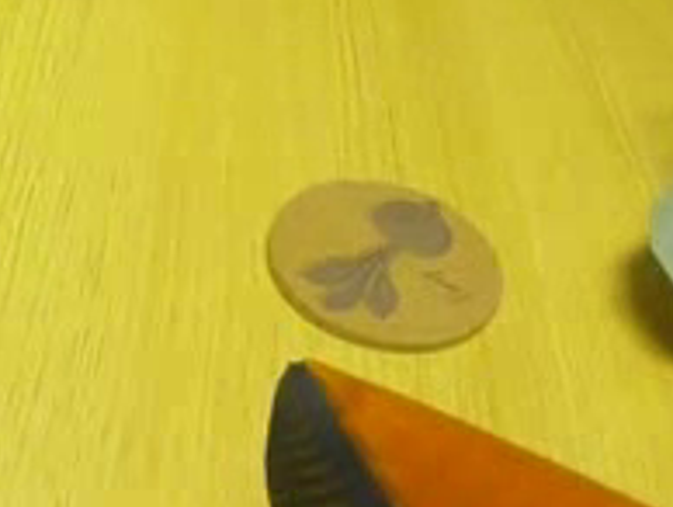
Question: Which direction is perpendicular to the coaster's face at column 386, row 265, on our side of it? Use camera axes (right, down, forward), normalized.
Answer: x=0.30, y=-0.66, z=-0.69

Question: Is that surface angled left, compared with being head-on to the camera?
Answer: no

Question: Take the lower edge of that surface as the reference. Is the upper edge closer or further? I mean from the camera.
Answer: further

